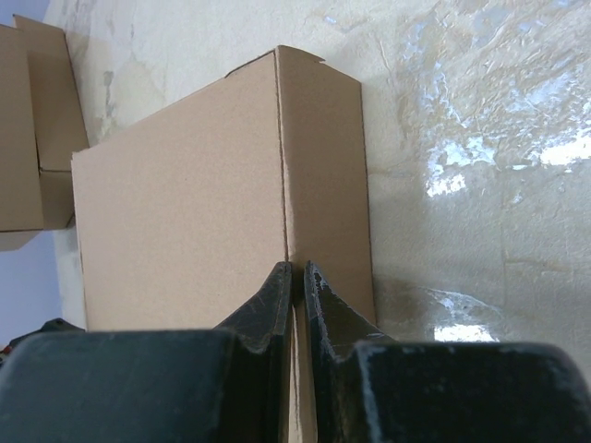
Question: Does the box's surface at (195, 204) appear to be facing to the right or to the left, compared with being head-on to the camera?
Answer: To the left.

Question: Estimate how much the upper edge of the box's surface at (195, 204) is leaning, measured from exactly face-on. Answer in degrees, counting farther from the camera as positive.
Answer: -2

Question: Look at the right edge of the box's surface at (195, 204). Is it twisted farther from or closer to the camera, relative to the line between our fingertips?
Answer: Closer to the camera.

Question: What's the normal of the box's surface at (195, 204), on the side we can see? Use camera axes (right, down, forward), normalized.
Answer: x=-0.66, y=0.04, z=-0.75

